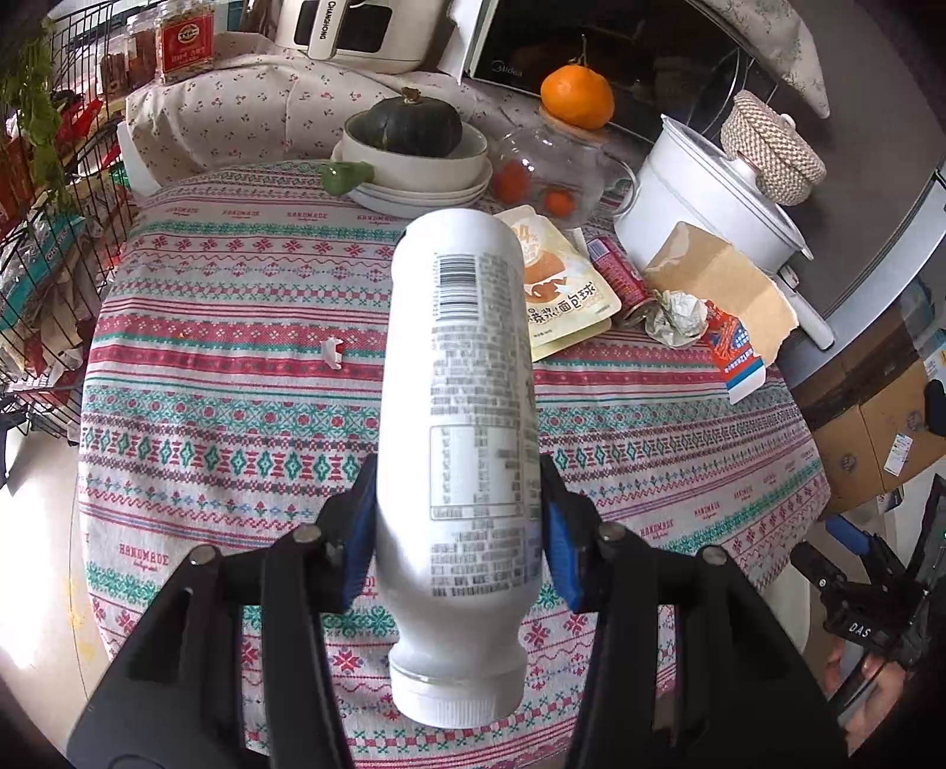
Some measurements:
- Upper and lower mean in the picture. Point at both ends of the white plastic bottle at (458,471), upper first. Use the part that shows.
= (462,209) and (453,727)
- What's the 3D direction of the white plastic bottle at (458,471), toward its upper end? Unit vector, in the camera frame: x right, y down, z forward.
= [0.00, -0.94, 0.33]
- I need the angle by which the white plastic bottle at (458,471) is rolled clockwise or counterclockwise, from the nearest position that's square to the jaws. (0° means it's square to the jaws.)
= clockwise by 1°
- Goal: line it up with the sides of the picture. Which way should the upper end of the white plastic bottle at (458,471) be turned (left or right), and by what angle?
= turn it left by 1°
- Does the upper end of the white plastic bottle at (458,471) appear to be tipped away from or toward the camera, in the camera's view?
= away
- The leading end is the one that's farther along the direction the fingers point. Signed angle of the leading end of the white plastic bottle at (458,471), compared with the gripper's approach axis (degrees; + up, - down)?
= 53
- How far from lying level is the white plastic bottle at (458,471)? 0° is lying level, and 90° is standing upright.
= 10°
